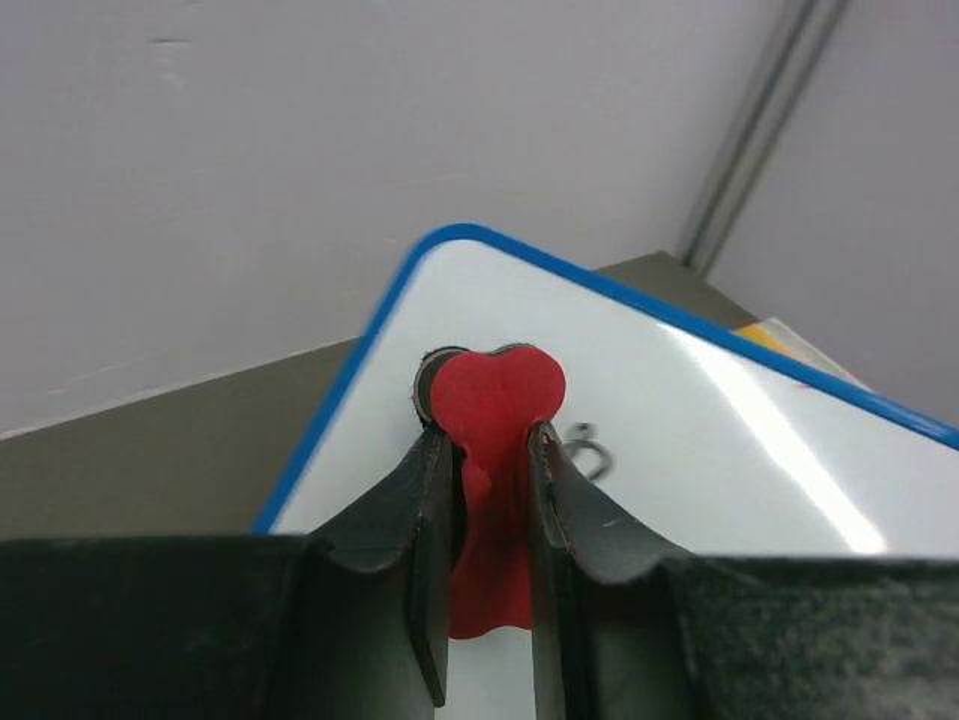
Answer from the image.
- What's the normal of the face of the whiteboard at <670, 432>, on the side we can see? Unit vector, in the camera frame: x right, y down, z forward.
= [-0.10, -0.31, -0.95]
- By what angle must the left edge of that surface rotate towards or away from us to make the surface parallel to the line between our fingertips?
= Turn it 4 degrees towards us
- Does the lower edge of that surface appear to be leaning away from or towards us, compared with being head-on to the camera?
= Towards us
